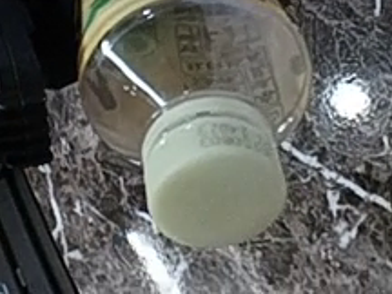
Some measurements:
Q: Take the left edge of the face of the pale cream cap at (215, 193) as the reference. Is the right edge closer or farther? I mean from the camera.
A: Farther
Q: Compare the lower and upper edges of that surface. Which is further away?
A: Lower
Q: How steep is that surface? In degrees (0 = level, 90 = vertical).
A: 55 deg
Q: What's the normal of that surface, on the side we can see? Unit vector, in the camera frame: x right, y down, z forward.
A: x=0.11, y=0.47, z=-0.87
